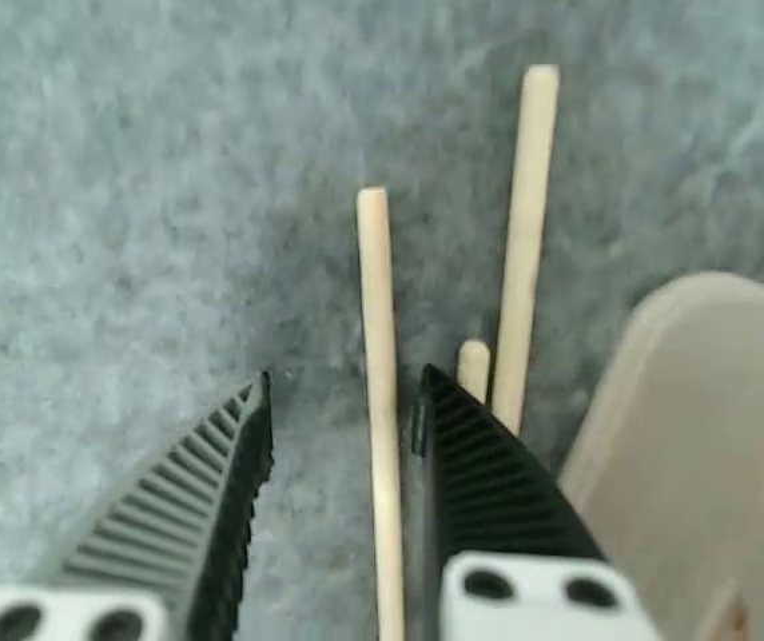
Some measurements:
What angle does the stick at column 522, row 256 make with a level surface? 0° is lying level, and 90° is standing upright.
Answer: 3°
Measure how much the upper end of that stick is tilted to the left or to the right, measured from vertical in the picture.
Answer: 6° right
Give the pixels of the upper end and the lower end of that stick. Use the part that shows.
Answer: column 541, row 66 and column 505, row 433
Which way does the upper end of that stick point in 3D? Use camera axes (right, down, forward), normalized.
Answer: [0.05, -0.97, -0.22]
